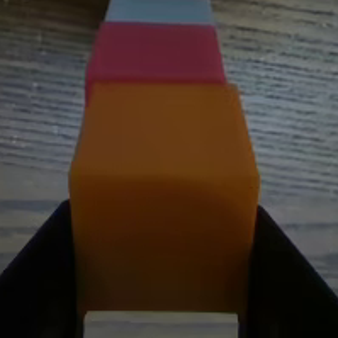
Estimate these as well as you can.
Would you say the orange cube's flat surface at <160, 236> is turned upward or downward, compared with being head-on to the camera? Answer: Down
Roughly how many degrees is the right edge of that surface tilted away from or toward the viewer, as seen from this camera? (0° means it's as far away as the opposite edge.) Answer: Toward by 3 deg
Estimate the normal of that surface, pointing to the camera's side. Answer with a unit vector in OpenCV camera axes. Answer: x=-0.03, y=0.49, z=-0.87
